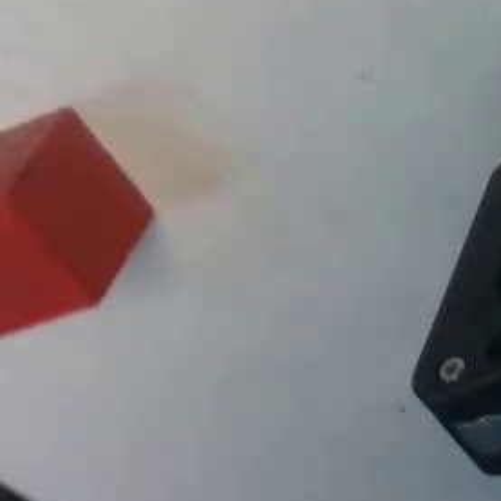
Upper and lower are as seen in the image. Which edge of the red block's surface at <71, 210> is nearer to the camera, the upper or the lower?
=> The lower edge
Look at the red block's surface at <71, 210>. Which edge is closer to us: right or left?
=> The left edge
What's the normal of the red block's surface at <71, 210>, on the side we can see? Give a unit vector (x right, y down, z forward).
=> x=0.80, y=-0.27, z=-0.53
